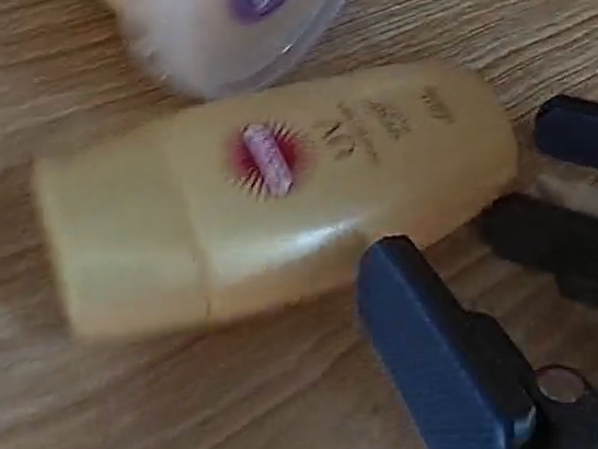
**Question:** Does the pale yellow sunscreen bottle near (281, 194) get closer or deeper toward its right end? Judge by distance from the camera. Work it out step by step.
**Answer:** Ends: right (503, 103); left (52, 270)
Axis, left to right (right, down, forward): [0.86, -0.33, 0.39]
Result: deeper

